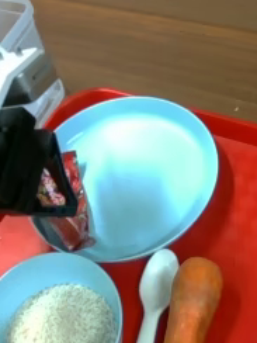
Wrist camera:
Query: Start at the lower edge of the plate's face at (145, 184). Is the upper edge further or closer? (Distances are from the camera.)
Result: Further.
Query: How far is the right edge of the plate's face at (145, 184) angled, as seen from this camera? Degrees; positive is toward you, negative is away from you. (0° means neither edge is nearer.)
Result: 15
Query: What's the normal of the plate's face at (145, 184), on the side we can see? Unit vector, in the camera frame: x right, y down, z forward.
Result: [-0.25, -0.57, -0.79]
